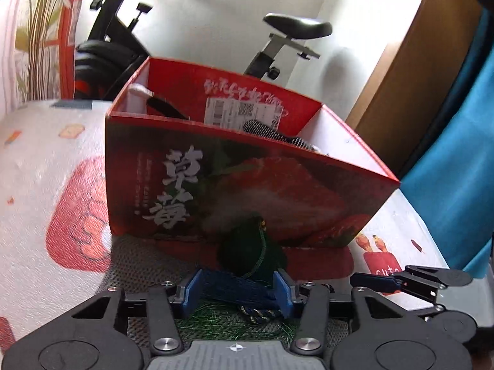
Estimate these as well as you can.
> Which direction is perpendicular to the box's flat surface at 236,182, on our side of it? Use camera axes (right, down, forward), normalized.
(0.20, 0.64, -0.74)
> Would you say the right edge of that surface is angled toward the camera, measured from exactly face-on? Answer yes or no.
no
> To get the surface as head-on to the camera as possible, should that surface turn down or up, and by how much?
turn it up by 40°
